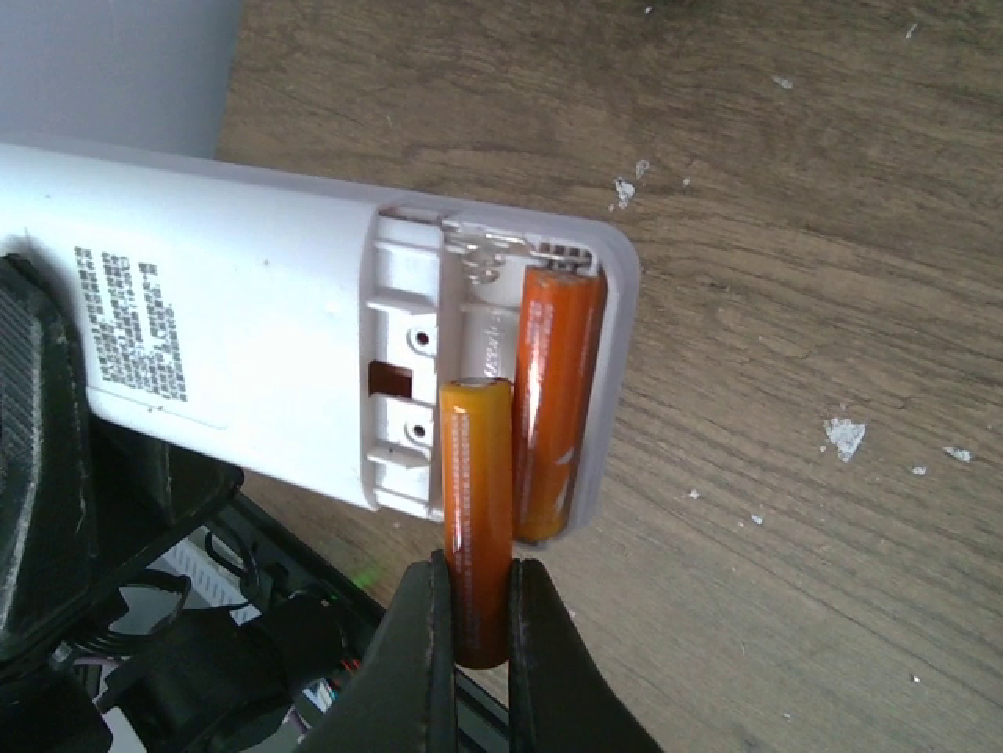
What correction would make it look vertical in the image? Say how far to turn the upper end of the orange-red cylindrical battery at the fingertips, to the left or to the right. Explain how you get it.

Ends: upper <473, 379>; lower <482, 666>
Result: Turn it right by 2°.

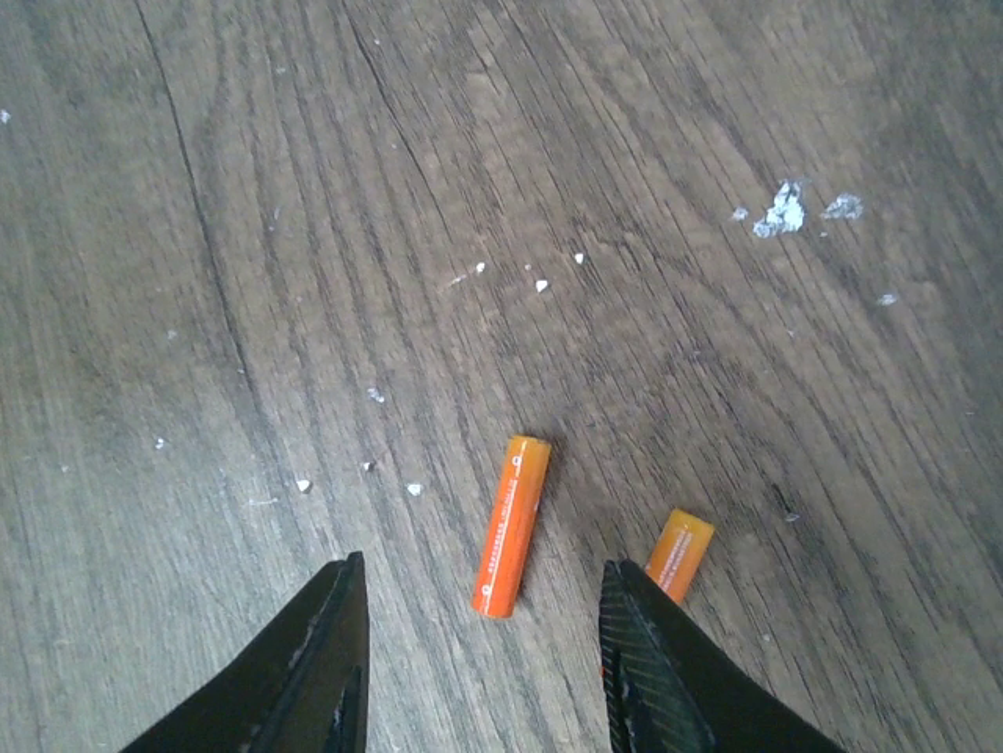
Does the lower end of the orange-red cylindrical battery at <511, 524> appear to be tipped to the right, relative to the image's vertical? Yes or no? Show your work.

Ends: lower <491, 617>; upper <530, 437>
Result: No.

